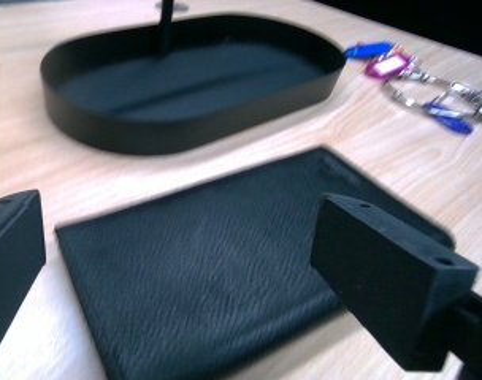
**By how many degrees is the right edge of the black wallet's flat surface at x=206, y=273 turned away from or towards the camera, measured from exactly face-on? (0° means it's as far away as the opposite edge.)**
13 deg away

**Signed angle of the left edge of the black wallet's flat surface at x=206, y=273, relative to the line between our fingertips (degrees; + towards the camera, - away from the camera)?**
3

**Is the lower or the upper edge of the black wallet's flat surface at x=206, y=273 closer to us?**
lower

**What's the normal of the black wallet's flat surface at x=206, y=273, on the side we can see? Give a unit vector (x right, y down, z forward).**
(0.24, -0.72, -0.65)

